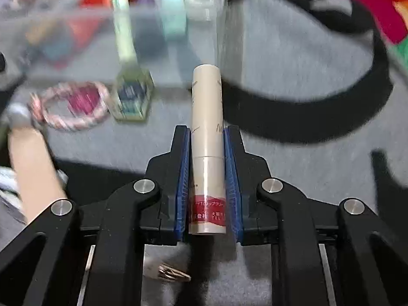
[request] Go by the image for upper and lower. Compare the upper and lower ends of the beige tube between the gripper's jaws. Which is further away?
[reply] Upper.
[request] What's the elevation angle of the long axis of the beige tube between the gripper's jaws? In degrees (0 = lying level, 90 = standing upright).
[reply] 0 degrees.
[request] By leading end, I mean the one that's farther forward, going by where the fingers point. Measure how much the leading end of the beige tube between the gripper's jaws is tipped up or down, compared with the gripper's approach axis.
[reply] Up by 32 degrees.
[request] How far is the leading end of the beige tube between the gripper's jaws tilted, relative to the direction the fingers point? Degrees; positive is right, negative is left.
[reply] 0
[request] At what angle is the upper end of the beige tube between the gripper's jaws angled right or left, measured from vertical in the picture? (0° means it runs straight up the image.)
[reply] Left by 1 degree.
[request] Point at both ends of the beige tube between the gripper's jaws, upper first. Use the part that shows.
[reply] (207, 64) and (209, 235)
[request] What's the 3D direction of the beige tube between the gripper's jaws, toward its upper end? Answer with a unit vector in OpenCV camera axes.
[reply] [0.00, -0.91, 0.42]
